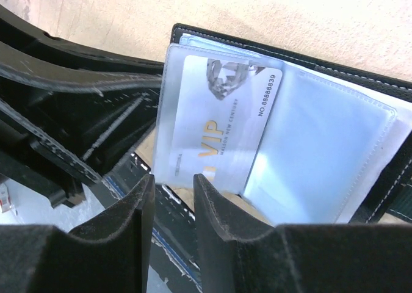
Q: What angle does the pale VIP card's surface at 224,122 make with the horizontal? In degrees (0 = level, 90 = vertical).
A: 46 degrees
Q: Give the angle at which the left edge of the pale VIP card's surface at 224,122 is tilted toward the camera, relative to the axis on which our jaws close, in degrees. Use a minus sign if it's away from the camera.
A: 3
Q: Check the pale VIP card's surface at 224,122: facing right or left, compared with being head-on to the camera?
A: right
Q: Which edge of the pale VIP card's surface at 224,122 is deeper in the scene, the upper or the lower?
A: lower
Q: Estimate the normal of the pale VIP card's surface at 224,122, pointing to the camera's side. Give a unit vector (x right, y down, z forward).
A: x=0.14, y=0.49, z=-0.86
